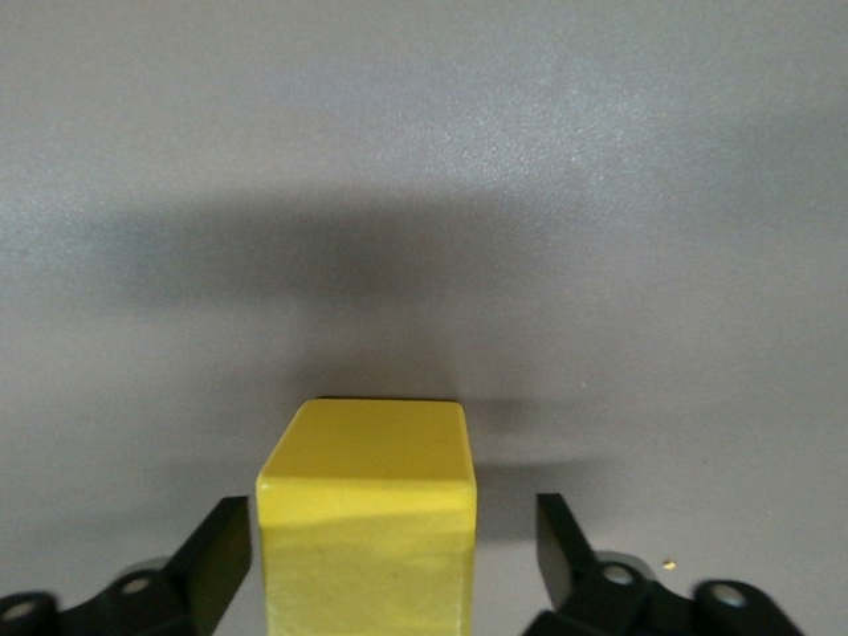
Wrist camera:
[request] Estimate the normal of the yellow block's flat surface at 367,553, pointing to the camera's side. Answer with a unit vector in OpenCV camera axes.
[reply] [-0.04, 0.20, -0.98]
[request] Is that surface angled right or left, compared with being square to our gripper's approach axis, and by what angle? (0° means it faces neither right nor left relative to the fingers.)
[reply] 2 degrees left.
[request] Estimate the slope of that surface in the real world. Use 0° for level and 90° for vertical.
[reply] 2 degrees.
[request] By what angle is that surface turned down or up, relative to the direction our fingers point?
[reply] 5 degrees down.
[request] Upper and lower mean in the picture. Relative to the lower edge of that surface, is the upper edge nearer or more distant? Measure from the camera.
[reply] Nearer.
